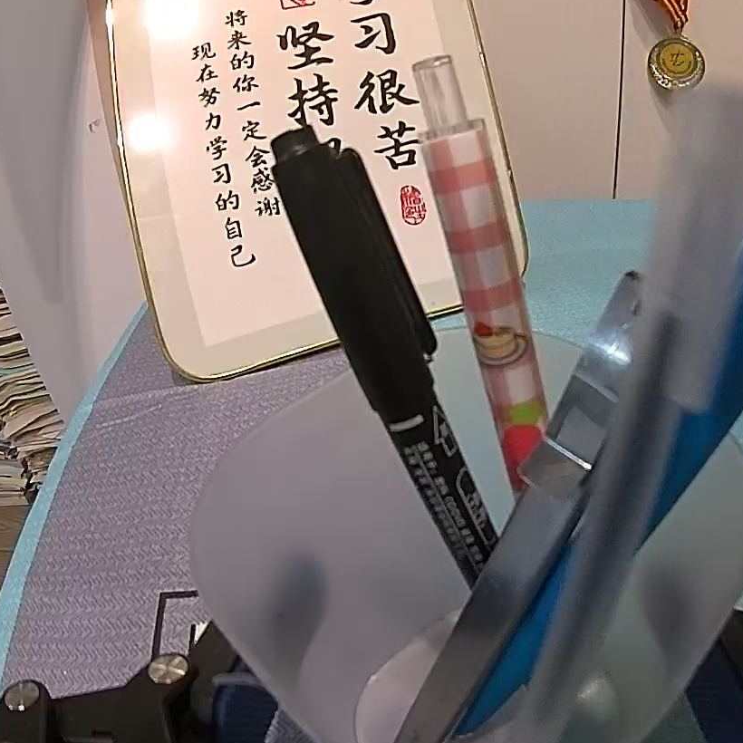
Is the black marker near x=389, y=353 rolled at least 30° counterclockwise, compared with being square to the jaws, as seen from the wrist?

no

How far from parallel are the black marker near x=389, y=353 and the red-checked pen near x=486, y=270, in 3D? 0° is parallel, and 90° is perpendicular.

5°

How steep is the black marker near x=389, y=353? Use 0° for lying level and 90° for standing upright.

68°

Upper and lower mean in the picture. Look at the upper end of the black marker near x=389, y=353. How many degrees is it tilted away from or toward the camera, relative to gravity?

away by 17°

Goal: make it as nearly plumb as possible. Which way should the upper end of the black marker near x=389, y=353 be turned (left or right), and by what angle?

turn it right by 14°

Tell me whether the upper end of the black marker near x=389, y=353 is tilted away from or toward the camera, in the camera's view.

toward

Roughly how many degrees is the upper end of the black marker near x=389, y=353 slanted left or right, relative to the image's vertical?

left by 22°

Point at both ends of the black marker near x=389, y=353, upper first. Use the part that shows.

x=302, y=125 and x=486, y=578

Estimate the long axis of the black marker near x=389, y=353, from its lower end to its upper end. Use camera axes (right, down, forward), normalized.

[-0.38, -0.88, -0.29]

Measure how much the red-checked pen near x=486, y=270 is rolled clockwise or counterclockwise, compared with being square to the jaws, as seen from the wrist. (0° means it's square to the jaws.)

counterclockwise by 14°

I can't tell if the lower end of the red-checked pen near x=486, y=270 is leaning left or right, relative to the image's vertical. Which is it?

right

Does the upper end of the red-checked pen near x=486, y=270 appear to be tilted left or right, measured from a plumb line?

left

